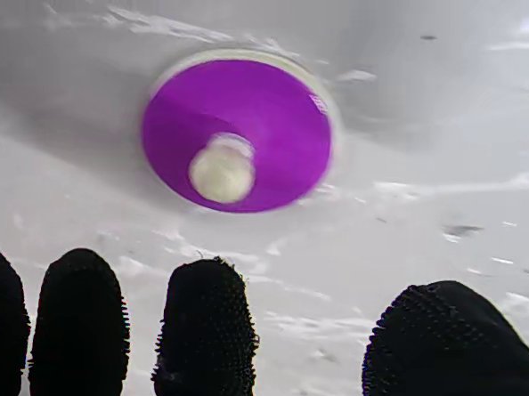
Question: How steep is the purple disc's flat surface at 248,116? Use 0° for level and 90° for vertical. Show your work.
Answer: Normal (right, down, forward): x=-0.19, y=0.68, z=-0.71
Up: x=-0.20, y=0.70, z=-0.69
Result: 2°

